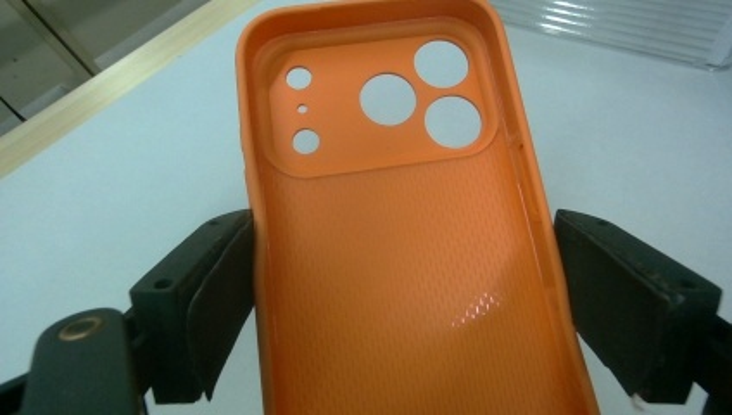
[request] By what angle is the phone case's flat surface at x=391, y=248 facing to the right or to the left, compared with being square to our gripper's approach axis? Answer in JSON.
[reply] {"direction": "right", "degrees": 1}
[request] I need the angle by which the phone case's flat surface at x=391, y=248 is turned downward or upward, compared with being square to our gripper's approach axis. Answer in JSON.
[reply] {"direction": "up", "degrees": 30}
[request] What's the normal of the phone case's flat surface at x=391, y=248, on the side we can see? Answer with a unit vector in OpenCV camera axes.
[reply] x=0.01, y=-0.20, z=-0.98
